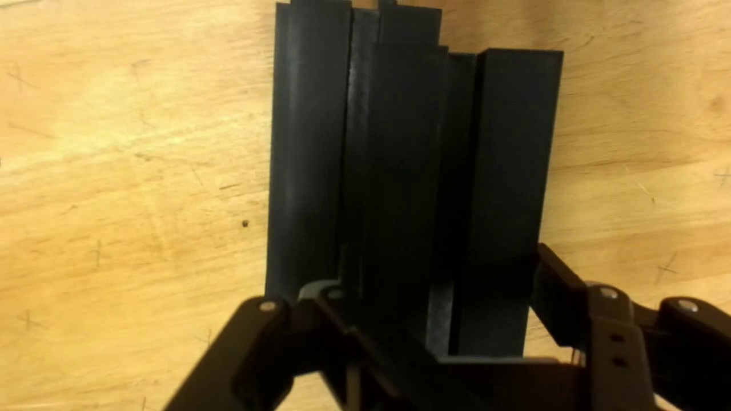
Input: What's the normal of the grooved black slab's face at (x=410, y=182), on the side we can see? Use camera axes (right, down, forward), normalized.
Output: [0.11, 0.19, -0.97]
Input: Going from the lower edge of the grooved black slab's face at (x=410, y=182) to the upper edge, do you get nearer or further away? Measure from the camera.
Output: Nearer
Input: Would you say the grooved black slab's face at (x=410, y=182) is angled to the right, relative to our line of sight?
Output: Yes
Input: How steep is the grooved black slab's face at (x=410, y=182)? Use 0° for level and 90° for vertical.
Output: 6 degrees
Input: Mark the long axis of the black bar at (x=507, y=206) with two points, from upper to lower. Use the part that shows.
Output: (x=520, y=48) and (x=493, y=360)
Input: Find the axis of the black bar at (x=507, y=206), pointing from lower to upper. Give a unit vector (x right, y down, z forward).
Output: [0.02, -0.98, -0.19]
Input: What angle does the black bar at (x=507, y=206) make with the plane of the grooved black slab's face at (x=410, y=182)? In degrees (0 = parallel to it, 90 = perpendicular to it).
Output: 0 degrees
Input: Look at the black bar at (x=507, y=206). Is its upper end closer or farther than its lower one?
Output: Closer
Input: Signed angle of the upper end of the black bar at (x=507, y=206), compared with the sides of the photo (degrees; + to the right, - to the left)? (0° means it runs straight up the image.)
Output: 5
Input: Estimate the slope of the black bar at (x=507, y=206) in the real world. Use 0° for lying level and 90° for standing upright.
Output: 1 degree
